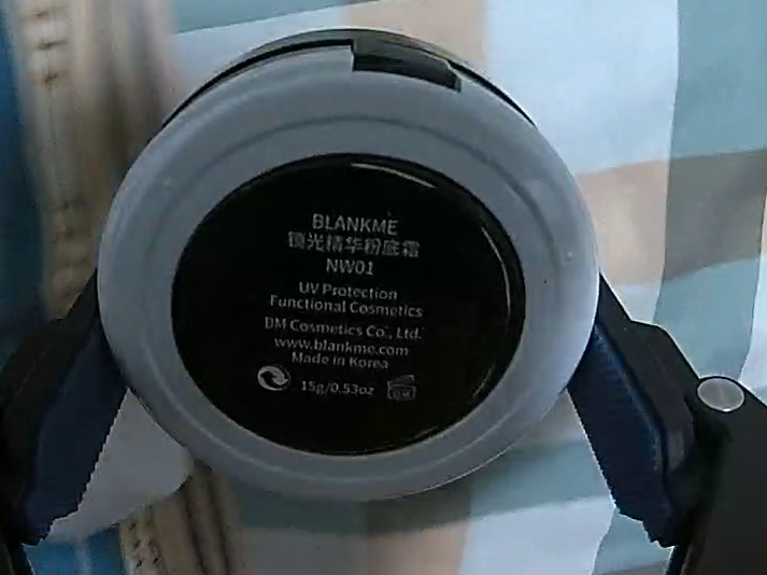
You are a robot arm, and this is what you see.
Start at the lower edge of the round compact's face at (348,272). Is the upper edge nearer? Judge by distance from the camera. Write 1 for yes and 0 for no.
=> 1
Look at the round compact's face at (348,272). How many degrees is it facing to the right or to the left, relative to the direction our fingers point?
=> 1 degree left
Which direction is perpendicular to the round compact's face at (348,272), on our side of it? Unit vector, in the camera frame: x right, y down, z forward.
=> x=0.03, y=0.42, z=-0.91
